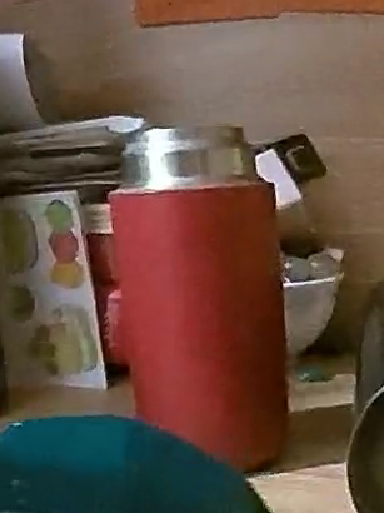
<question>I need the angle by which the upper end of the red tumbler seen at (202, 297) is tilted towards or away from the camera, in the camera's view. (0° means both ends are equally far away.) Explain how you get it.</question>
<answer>Ends: upper (175, 126); lower (221, 472)
Axis, lower to upper (right, down, forward): [-0.12, -0.99, -0.10]
Result: Towards by 10°</answer>
